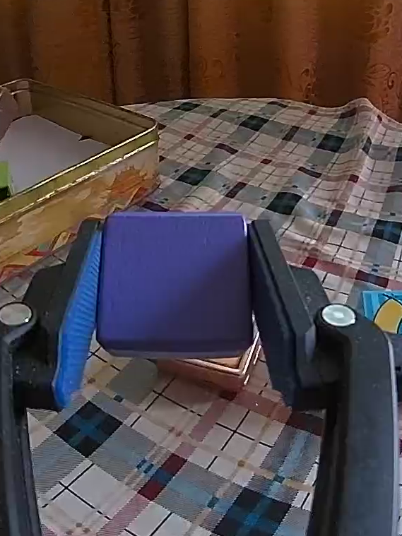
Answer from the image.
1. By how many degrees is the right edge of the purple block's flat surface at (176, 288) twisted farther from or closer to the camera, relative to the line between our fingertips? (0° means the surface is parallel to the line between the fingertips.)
2 degrees closer
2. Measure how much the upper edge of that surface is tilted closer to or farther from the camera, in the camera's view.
15 degrees farther
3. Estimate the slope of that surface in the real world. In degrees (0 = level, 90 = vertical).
29 degrees
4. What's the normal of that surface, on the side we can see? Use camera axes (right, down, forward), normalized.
[0.03, -0.30, -0.95]
